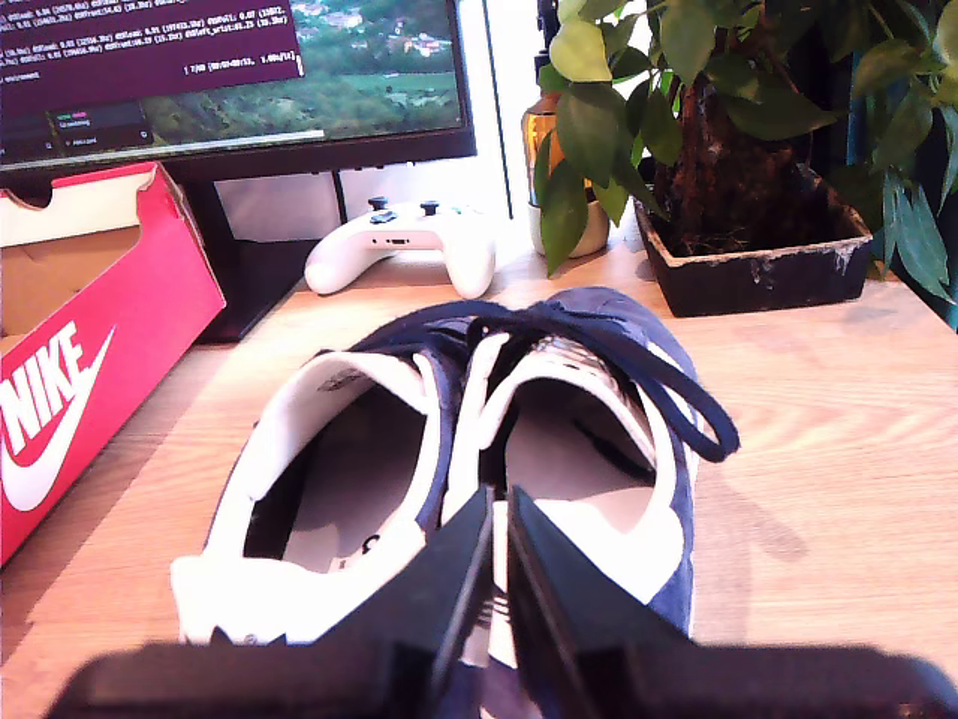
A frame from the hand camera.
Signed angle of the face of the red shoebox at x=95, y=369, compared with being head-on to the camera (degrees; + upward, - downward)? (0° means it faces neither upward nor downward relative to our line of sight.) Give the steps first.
Normal (right, down, forward): [0.99, -0.08, -0.13]
Result: 8
